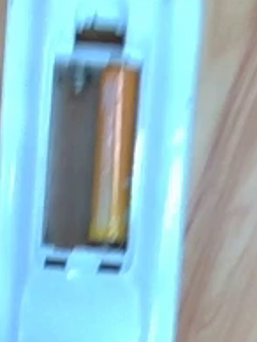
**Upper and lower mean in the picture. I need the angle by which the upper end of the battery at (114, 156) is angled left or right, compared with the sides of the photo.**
4 deg right

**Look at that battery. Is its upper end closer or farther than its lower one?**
farther

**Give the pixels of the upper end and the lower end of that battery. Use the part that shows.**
(121, 62) and (107, 245)

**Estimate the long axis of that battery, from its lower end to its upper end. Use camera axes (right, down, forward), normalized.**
[0.08, -0.98, 0.18]

